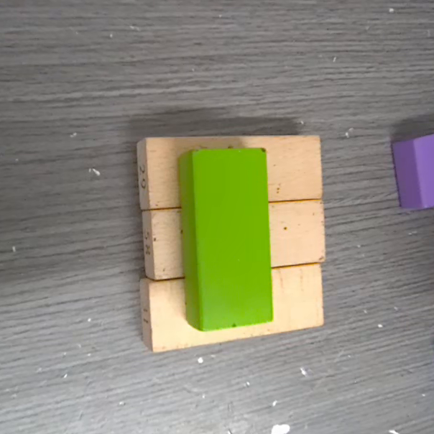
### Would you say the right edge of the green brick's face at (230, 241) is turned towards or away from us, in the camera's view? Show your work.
Normal (right, down, forward): [0.39, -0.01, -0.92]
Result: away

